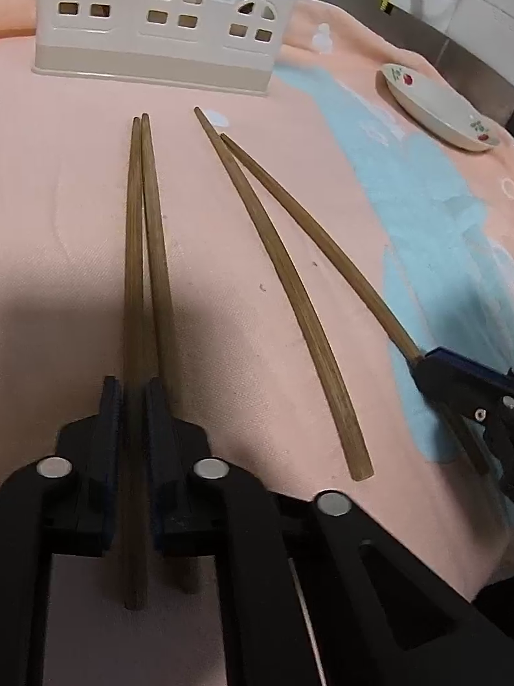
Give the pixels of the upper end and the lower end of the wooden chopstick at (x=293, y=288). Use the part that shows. (x=196, y=107) and (x=365, y=479)
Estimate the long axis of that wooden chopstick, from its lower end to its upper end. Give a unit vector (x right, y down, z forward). x=-0.32, y=-0.87, z=0.37
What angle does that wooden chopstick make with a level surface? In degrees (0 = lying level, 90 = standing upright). 0°
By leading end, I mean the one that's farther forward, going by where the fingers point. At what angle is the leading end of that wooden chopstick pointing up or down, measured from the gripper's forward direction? 40° up
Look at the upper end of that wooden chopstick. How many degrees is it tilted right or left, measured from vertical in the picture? 24° left
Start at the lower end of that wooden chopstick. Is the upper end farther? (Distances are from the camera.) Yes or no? Yes
